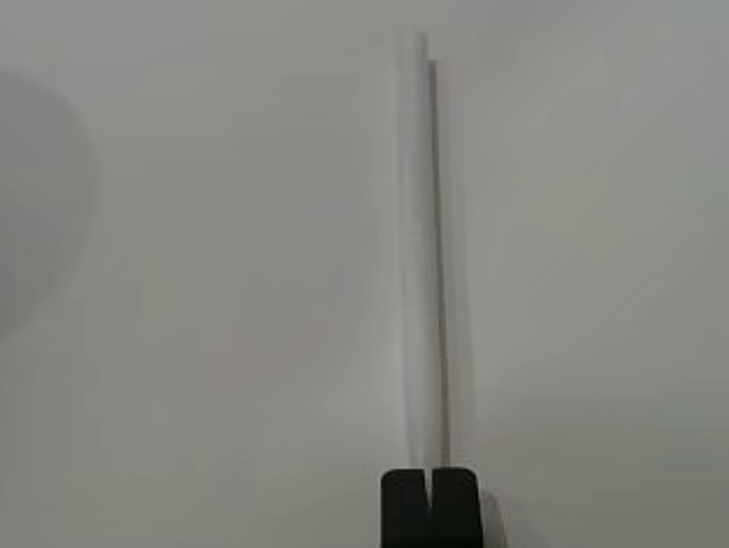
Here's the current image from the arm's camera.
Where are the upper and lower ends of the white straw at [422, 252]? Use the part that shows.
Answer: [416, 33] and [428, 467]
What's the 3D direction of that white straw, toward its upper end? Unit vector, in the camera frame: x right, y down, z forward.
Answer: x=0.01, y=-0.86, z=0.52
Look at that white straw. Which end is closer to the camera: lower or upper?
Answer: Lower
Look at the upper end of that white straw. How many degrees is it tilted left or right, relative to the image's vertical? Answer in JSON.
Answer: {"direction": "left", "degrees": 2}
